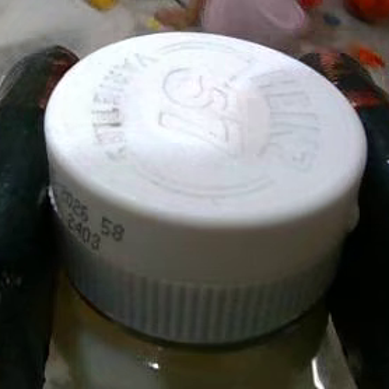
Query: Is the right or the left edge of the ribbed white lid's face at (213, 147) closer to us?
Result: the left edge
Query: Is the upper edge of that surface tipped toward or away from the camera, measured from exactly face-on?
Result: away
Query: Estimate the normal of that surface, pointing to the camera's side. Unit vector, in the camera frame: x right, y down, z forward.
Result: [0.10, -0.67, -0.74]
